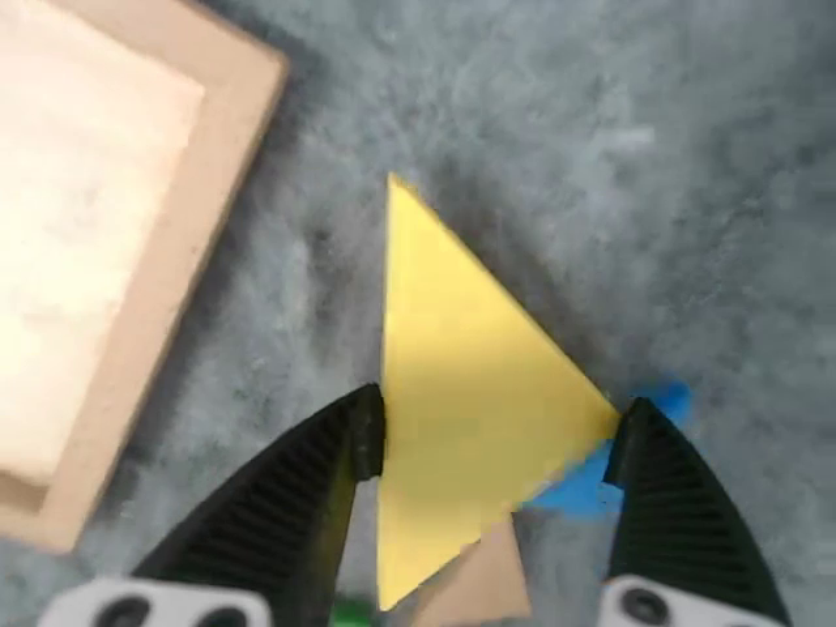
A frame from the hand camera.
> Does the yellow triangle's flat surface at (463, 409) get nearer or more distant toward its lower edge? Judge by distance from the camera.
more distant
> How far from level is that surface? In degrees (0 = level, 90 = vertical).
6 degrees
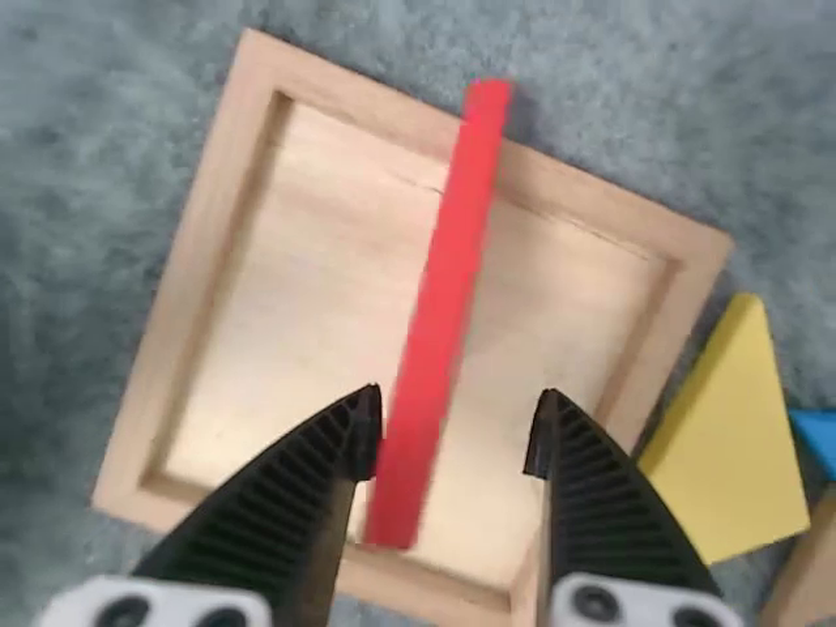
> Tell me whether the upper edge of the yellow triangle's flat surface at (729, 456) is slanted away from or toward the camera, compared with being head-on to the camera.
toward
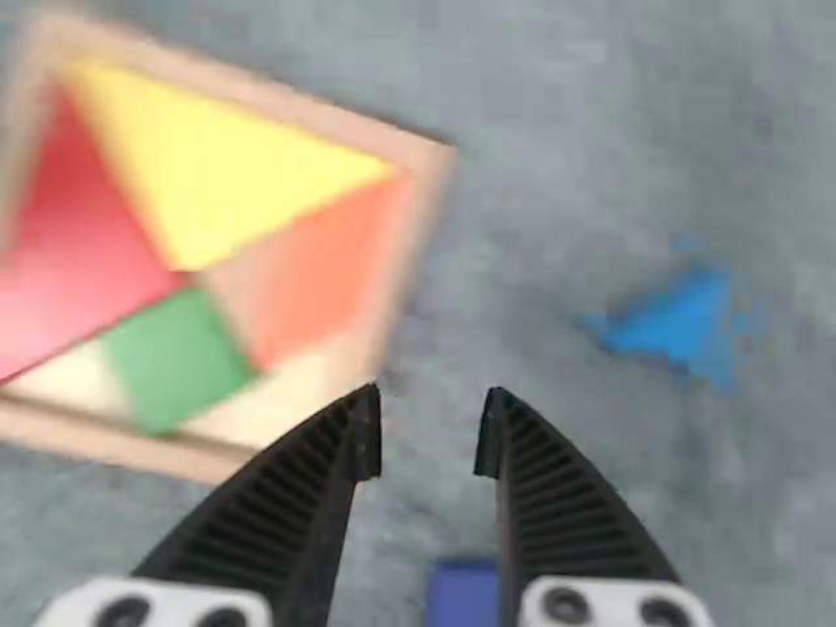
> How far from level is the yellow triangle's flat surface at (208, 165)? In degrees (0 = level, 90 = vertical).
0 degrees
